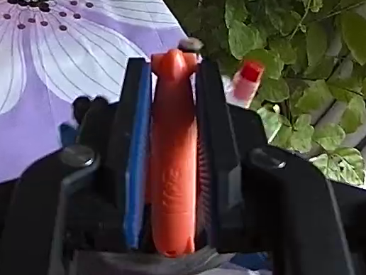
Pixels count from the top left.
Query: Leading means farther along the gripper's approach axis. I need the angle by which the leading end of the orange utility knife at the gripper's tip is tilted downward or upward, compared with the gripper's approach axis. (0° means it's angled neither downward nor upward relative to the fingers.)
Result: 56 degrees up.
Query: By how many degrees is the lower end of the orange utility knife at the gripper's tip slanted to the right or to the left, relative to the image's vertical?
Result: 1 degree right.
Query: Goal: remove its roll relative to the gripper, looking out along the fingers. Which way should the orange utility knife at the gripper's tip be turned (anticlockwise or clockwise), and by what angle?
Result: Turn it 1 degree clockwise.
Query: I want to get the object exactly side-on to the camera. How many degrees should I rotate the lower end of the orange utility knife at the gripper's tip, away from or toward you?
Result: Turn it 7 degrees toward me.
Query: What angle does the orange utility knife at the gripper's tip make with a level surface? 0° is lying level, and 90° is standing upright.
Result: 34 degrees.
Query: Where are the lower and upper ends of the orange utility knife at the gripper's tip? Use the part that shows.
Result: (175, 257) and (173, 41)
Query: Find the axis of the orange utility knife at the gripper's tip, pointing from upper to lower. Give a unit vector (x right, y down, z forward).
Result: [0.01, 1.00, 0.08]
